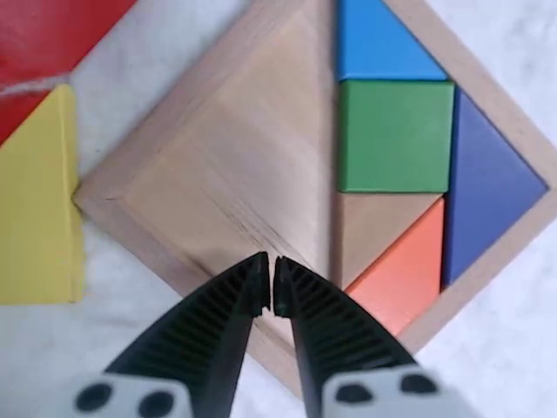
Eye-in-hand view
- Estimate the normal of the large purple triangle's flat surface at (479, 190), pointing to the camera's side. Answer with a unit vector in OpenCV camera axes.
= [0.07, 0.12, -0.99]
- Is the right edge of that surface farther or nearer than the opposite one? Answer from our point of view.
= Farther
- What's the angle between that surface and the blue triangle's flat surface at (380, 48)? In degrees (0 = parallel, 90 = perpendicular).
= 2 degrees
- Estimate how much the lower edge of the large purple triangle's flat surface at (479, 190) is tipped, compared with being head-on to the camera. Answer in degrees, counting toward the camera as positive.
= -6
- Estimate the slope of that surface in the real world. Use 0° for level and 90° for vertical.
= 6 degrees
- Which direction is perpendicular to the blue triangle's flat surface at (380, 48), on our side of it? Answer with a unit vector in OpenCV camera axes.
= [0.05, 0.09, -0.99]
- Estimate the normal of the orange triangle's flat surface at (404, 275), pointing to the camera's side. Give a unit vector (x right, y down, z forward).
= [0.06, 0.14, -0.99]
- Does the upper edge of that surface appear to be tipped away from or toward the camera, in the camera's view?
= Toward
